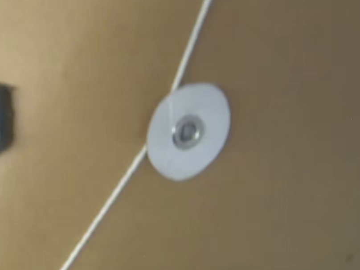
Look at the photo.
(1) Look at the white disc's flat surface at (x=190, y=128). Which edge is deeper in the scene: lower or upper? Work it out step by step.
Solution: Normal (right, down, forward): (0.34, 0.18, -0.92)
Result: lower
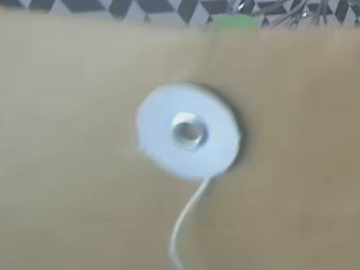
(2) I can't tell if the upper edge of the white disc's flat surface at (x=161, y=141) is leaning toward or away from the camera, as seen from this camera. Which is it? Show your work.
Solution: Normal (right, down, forward): (-0.54, 0.43, -0.72)
Result: toward
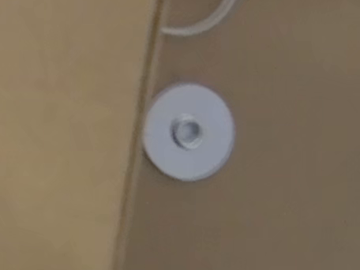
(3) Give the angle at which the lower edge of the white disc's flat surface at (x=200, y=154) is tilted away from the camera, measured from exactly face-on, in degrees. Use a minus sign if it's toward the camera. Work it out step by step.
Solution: Normal (right, down, forward): (0.36, -0.06, -0.93)
Result: -2
